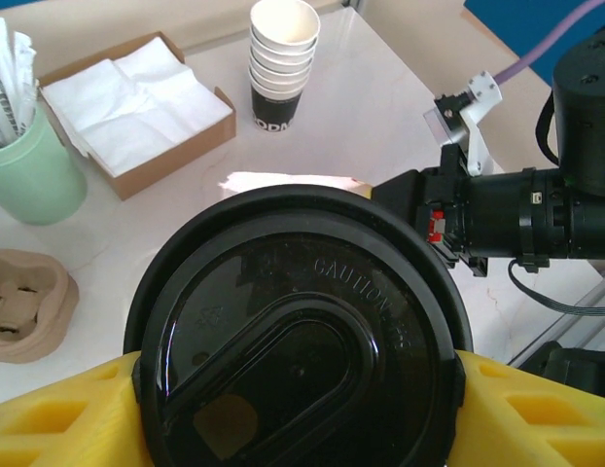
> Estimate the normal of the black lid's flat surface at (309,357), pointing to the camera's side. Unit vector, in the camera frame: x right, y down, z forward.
[0.03, -0.11, -0.99]
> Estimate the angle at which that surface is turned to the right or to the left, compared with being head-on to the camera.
3° right
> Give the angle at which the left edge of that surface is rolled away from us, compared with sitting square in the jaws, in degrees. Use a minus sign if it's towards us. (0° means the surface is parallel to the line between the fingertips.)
-2
